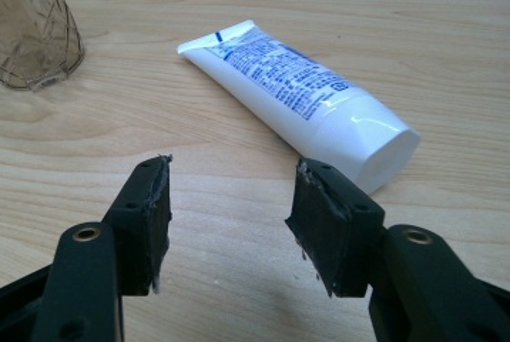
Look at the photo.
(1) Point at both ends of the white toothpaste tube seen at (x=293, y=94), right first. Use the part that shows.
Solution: (x=401, y=168) and (x=191, y=24)
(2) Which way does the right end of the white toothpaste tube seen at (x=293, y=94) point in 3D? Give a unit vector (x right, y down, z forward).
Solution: [0.54, 0.60, -0.59]
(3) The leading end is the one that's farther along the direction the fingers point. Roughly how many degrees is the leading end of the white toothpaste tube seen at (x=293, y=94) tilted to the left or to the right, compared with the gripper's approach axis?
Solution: To the left by 28 degrees.
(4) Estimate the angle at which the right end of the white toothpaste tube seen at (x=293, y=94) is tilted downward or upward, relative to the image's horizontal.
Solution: Downward by 34 degrees.
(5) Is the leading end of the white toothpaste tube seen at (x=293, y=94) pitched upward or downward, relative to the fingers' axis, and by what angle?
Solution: Upward by 24 degrees.
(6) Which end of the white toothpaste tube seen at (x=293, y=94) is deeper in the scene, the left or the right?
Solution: The left end.
